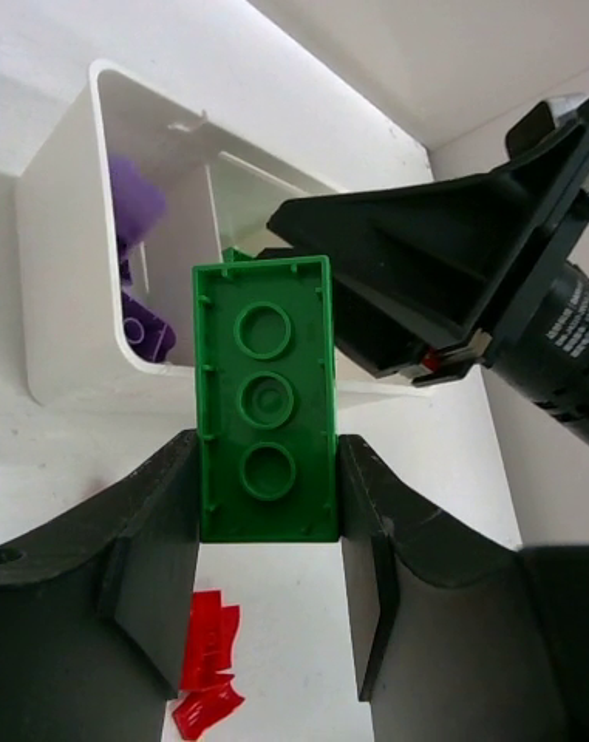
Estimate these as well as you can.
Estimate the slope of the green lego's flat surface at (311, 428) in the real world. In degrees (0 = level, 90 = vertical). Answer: 59°
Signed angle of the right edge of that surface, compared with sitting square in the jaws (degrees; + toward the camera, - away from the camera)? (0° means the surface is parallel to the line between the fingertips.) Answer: 5
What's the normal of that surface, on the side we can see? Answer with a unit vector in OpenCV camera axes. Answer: (-0.11, -0.11, -0.99)
